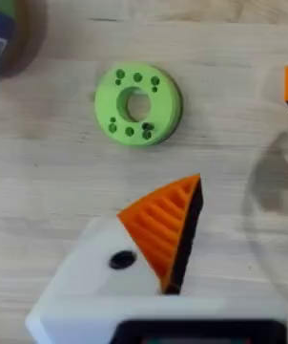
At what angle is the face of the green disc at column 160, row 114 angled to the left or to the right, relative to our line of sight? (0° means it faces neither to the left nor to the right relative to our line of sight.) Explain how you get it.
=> Normal (right, down, forward): (-0.43, 0.09, -0.90)
Result: 23° left
